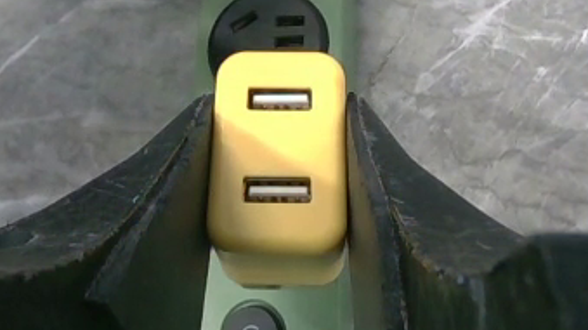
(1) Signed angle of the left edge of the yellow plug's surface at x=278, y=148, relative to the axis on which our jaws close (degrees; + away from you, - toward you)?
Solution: 2
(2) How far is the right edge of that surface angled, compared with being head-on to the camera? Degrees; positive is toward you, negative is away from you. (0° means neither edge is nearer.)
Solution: 5
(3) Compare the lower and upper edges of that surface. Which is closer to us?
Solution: The lower edge.
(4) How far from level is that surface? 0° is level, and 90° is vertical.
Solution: 10°.
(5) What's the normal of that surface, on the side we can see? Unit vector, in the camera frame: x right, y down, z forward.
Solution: x=-0.06, y=-0.25, z=-0.97
